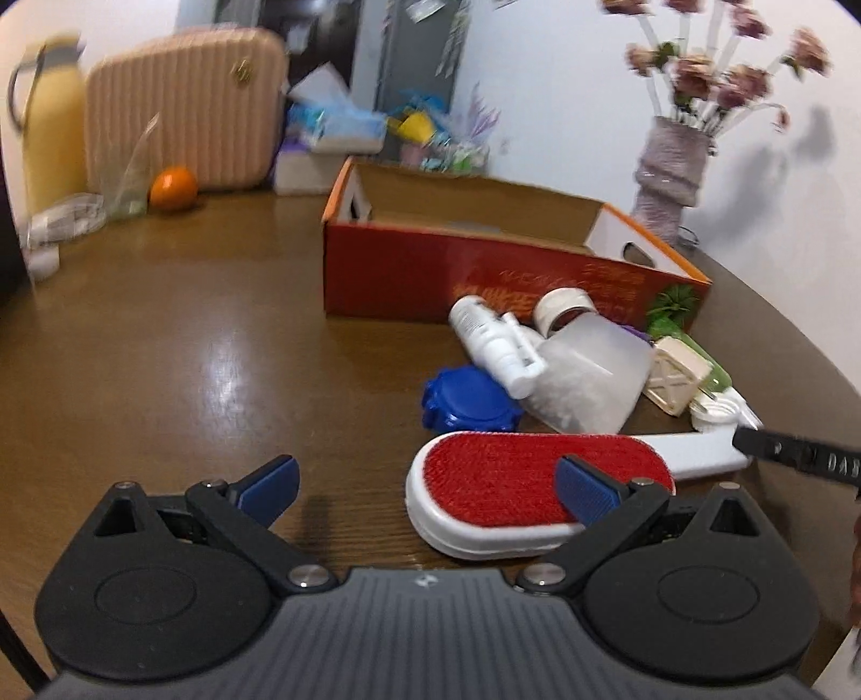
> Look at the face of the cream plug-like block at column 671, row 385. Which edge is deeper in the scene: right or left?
Left
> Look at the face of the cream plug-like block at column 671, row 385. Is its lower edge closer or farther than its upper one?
Farther
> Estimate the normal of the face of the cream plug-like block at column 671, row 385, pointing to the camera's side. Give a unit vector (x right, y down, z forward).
(-0.73, 0.25, -0.63)
